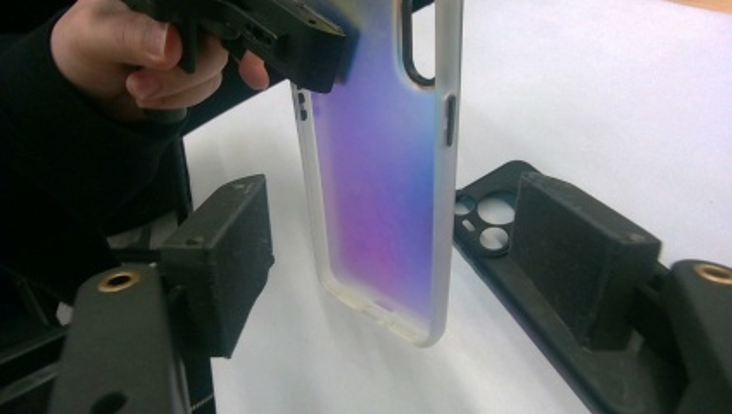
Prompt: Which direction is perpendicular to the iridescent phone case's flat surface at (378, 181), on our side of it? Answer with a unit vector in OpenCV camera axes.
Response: x=-0.63, y=0.44, z=-0.64

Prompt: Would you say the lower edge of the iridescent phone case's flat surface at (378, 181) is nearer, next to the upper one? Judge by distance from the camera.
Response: no

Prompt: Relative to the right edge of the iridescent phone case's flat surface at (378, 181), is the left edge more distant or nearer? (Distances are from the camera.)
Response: more distant

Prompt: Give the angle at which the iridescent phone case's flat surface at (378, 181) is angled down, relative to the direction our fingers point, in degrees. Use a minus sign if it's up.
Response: 17

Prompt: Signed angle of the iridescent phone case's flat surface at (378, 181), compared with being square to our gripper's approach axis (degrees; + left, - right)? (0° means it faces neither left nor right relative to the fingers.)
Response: 41

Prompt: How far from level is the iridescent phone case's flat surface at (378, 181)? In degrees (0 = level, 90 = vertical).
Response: 68°

